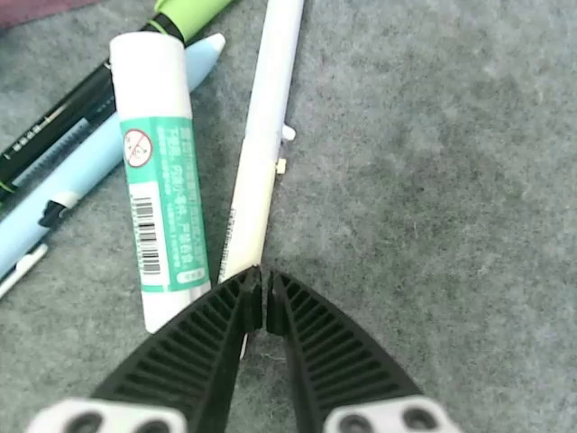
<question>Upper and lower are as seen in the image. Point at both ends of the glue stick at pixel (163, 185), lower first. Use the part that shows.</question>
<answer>(180, 327) and (144, 32)</answer>
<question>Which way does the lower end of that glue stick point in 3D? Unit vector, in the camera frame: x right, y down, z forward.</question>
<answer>[0.08, 0.99, 0.13]</answer>
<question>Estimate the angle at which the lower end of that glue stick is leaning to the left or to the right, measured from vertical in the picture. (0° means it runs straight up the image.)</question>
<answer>7° right</answer>
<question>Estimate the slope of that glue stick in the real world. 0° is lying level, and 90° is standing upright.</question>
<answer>12°</answer>
